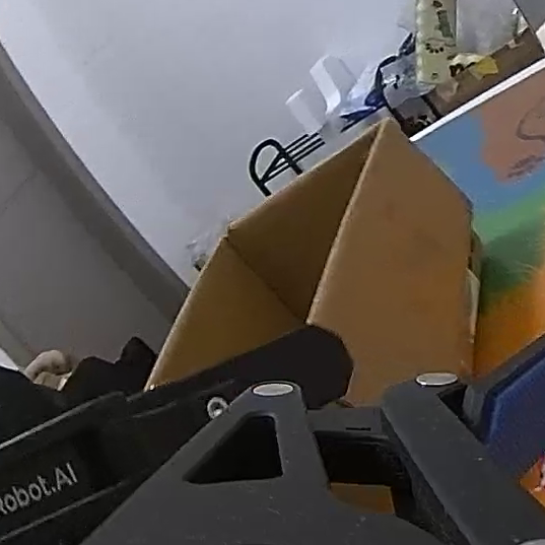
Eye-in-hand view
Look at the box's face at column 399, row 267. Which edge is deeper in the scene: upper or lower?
The upper edge.

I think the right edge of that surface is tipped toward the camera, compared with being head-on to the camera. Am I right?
No.

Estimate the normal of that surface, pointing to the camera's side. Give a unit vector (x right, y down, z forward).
[0.61, -0.51, -0.61]

